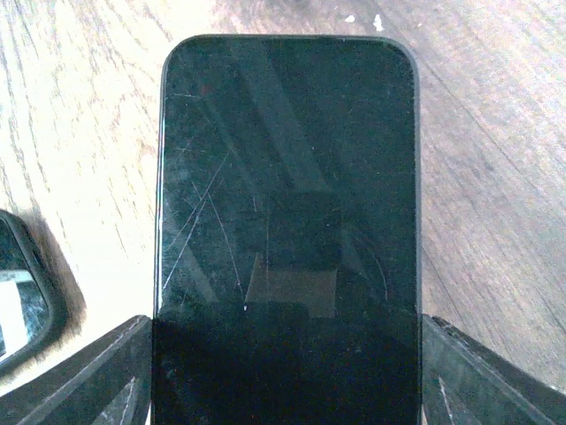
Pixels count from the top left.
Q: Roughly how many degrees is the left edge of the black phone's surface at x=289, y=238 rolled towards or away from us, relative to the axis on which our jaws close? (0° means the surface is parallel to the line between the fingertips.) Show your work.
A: Normal (right, down, forward): x=0.00, y=-0.09, z=-1.00
Line between the fingertips: x=1.00, y=0.00, z=-0.01
Result: 1° towards
